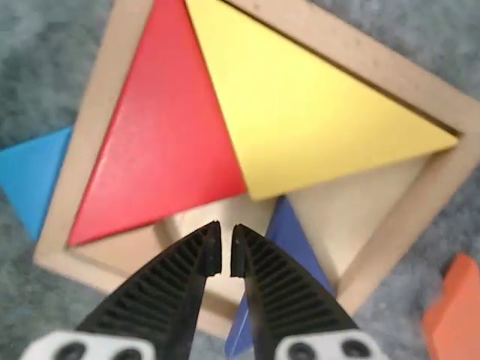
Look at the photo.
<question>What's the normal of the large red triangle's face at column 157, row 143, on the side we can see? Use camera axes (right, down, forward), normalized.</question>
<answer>[-0.02, 0.36, -0.93]</answer>
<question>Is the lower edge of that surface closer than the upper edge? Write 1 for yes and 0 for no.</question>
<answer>0</answer>
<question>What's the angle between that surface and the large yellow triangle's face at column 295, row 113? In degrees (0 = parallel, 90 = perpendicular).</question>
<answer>1°.</answer>
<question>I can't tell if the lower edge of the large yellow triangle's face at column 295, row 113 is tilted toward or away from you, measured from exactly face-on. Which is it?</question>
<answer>Away from me.</answer>
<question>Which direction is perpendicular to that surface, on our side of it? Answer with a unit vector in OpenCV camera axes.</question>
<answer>[-0.03, 0.37, -0.93]</answer>
